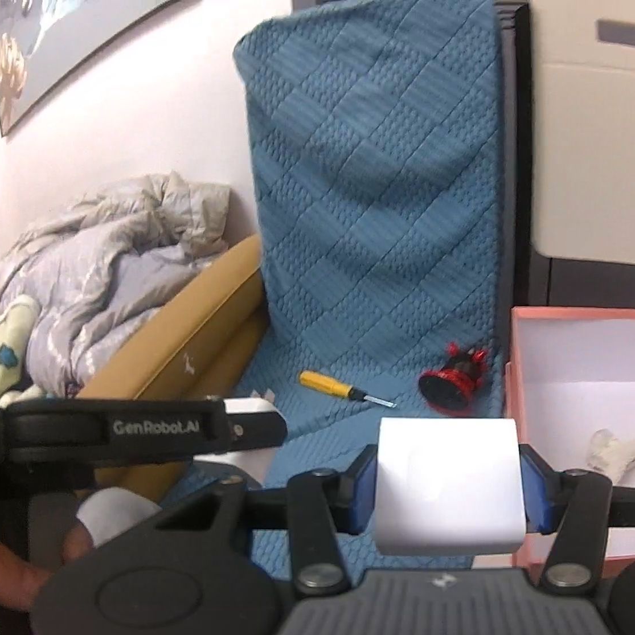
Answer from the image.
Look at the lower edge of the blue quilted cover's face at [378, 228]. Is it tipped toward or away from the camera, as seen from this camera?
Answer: away
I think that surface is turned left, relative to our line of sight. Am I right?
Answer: yes
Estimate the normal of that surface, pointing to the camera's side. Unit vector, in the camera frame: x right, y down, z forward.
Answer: (-0.48, 0.38, -0.79)
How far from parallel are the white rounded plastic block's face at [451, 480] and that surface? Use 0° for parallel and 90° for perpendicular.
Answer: 61 degrees
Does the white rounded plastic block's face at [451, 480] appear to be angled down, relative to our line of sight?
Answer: no
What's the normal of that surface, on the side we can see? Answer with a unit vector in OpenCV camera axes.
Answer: (-0.23, -0.61, -0.76)
